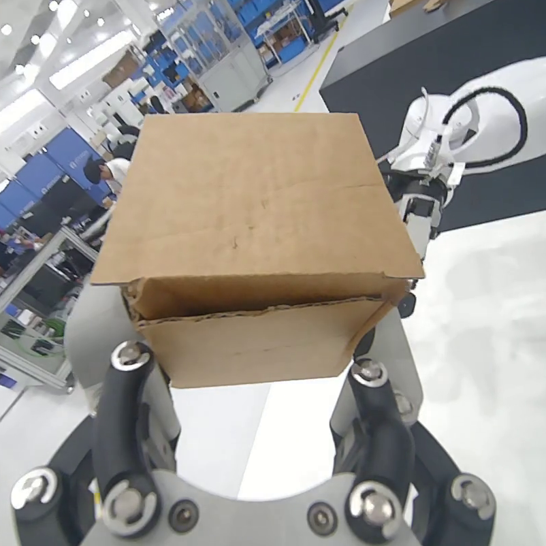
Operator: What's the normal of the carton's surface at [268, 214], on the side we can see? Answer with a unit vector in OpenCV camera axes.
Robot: [0.06, -0.61, -0.79]
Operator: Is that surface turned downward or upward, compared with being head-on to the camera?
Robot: up
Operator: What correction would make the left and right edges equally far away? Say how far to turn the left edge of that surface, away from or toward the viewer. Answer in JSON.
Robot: {"turn": "away", "degrees": 4}
